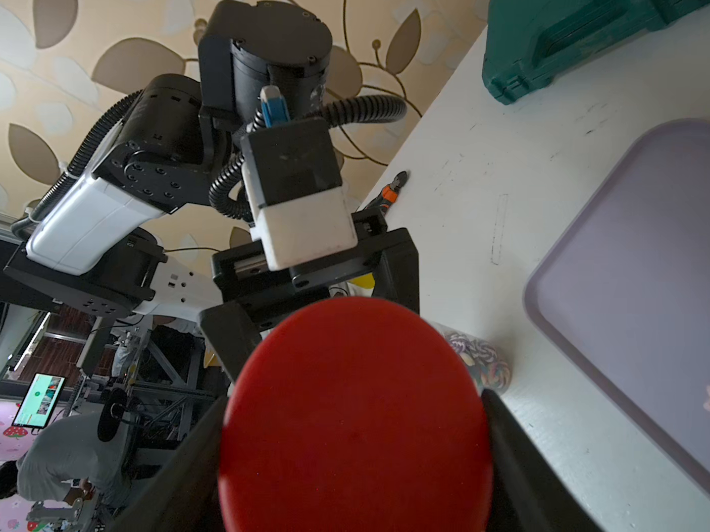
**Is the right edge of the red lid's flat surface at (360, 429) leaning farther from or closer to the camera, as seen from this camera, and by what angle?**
0°.

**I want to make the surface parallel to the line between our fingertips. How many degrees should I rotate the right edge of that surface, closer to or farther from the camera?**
Turn it farther from the camera by 3°.

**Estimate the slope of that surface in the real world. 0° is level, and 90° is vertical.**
53°.

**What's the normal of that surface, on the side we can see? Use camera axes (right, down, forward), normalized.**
[-0.02, -0.35, -0.94]

